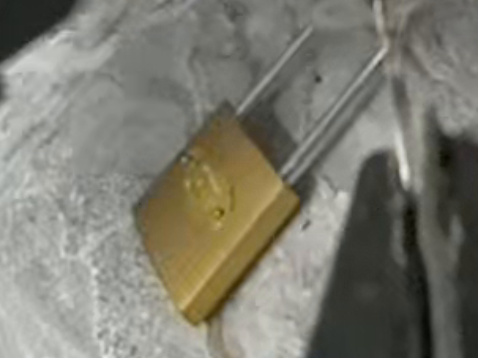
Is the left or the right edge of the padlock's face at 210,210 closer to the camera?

The right edge

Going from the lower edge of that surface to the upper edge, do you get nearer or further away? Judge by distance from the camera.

Further away

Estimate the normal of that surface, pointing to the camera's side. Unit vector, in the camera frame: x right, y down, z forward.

[-0.60, -0.47, -0.65]

